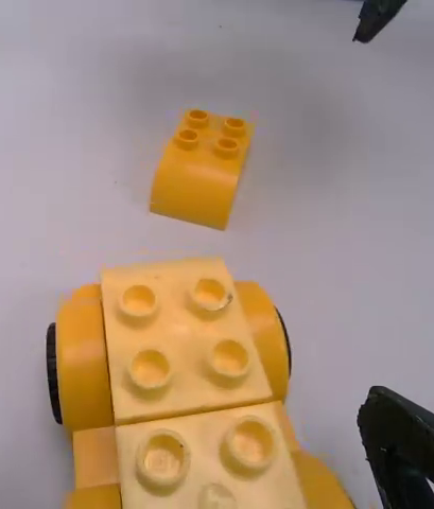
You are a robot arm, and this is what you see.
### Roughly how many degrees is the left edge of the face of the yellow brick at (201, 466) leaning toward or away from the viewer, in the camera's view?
8 deg toward the viewer

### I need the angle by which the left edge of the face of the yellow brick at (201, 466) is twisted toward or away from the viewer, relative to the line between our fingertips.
3 deg toward the viewer

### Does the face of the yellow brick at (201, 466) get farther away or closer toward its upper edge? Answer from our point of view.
Farther away

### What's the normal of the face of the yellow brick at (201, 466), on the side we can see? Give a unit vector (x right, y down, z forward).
[0.15, -0.66, -0.74]

